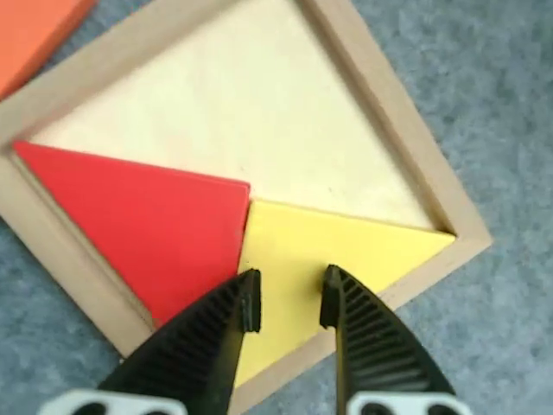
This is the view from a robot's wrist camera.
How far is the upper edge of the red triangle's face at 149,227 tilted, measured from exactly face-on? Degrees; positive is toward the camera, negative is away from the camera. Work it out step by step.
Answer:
Normal (right, down, forward): (0.03, 0.22, -0.98)
Result: 16
